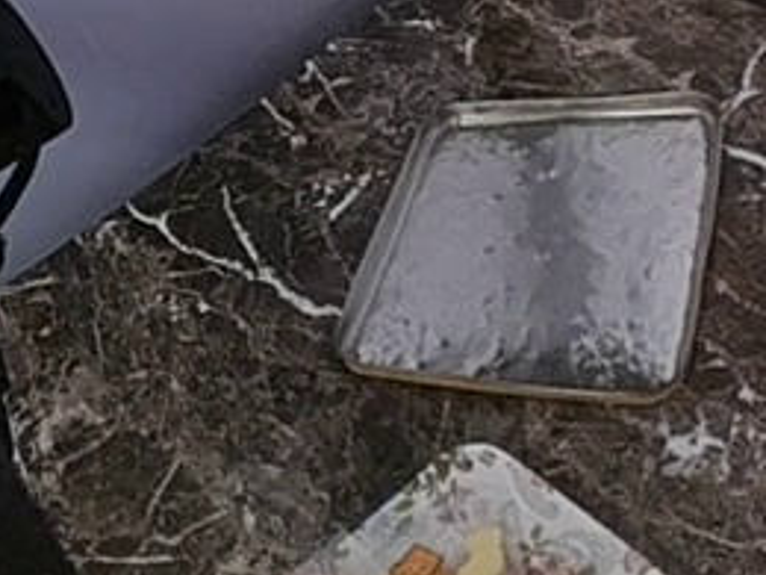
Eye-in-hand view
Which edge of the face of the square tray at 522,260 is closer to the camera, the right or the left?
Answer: right
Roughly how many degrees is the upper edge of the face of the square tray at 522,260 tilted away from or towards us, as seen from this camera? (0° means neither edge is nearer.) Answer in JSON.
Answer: {"direction": "away", "degrees": 39}
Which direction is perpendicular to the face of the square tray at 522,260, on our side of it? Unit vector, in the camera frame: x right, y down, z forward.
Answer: (-0.24, -0.62, -0.75)
